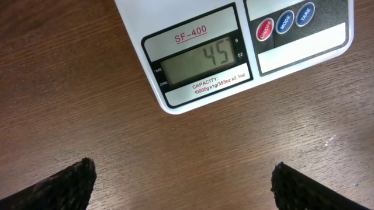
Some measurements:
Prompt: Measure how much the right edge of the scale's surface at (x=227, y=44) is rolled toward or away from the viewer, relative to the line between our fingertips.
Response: 4 deg away.

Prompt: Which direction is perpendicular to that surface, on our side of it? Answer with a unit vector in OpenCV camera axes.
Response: x=0.06, y=0.34, z=-0.94

